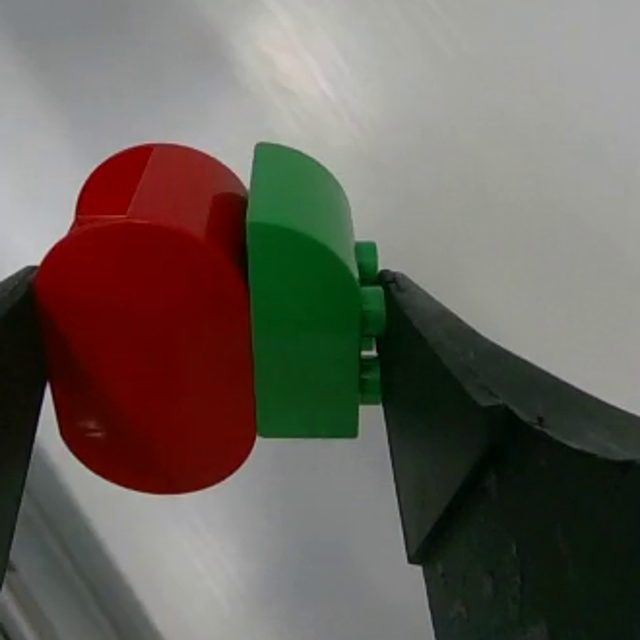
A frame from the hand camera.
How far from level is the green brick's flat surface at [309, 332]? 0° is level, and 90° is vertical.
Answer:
25°
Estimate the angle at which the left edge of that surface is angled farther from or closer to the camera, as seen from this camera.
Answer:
closer to the camera by 2°
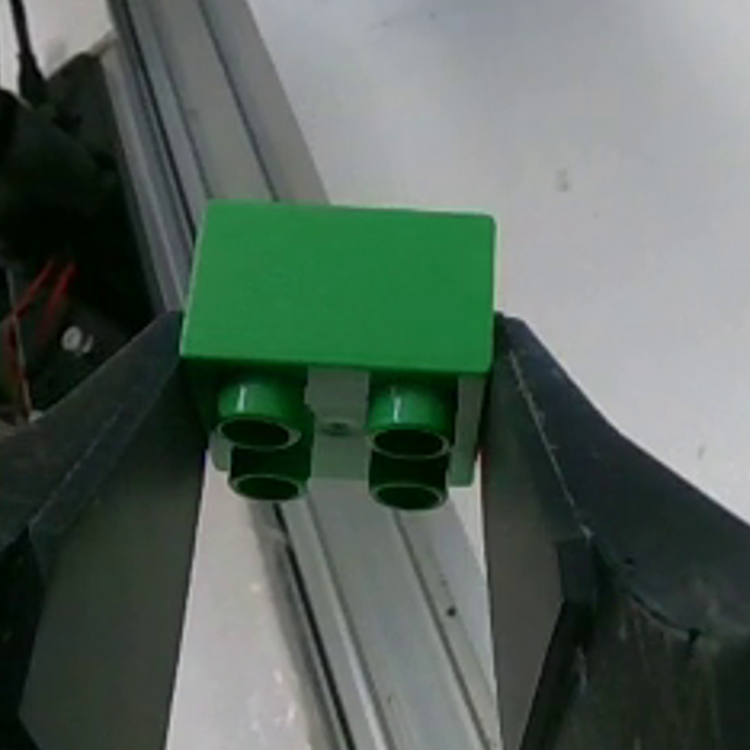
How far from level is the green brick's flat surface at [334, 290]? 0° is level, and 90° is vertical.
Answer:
33°
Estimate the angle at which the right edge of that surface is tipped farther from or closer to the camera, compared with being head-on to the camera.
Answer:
closer to the camera by 3°
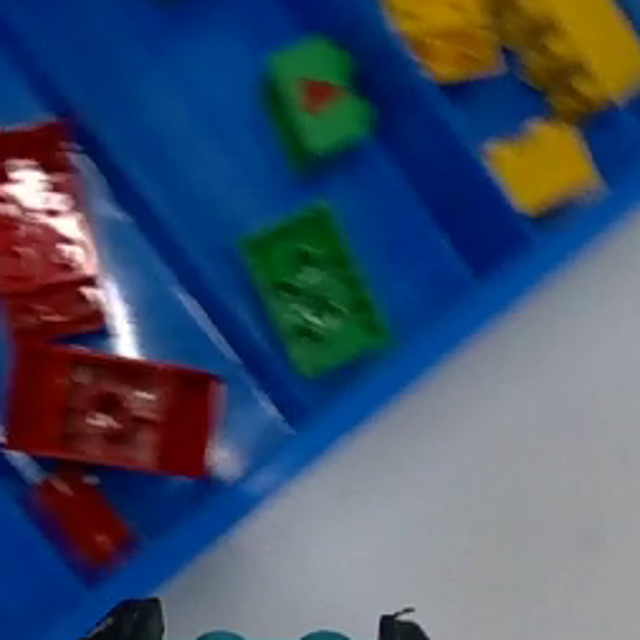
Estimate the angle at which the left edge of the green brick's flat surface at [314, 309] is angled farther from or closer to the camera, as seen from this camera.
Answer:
closer to the camera by 6°
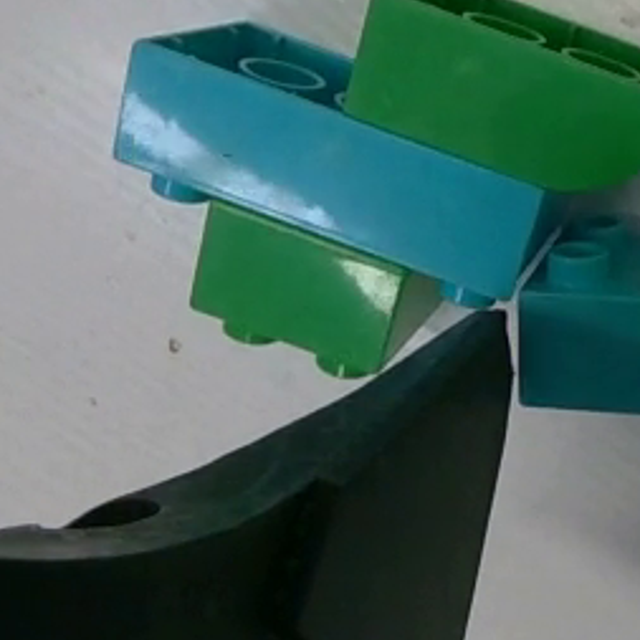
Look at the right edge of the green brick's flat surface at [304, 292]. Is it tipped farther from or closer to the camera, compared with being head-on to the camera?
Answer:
closer to the camera
